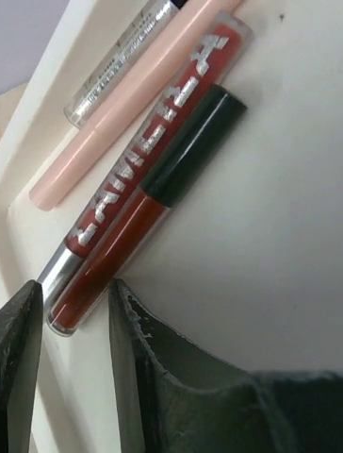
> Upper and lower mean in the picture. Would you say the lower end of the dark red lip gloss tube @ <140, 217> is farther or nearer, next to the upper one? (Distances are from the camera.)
farther
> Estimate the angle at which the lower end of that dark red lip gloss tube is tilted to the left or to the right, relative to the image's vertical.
38 degrees to the left
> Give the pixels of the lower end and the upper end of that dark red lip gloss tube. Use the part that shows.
<52, 329> and <234, 96>
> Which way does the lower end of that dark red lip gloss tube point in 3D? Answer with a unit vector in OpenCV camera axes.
x=-0.61, y=0.76, z=0.23
